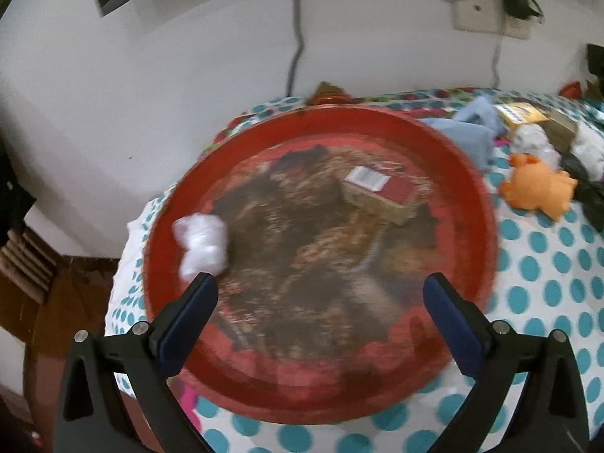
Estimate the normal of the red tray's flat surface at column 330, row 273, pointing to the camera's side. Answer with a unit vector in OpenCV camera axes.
x=-0.26, y=-0.57, z=-0.78
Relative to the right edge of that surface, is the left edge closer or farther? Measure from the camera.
farther
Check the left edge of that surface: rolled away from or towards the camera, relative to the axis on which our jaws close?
away
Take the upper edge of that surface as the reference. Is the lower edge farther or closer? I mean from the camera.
closer
